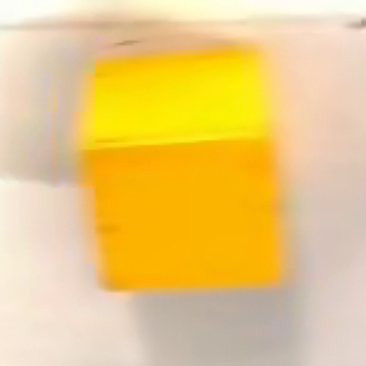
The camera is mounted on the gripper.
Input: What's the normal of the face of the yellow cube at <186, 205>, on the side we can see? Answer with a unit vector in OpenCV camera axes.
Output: (0.03, 0.58, -0.82)
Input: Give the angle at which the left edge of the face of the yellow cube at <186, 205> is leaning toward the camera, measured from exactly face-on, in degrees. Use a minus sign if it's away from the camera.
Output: 2
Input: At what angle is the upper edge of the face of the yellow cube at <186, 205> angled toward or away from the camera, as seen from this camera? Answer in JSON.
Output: {"direction": "toward", "degrees": 37}
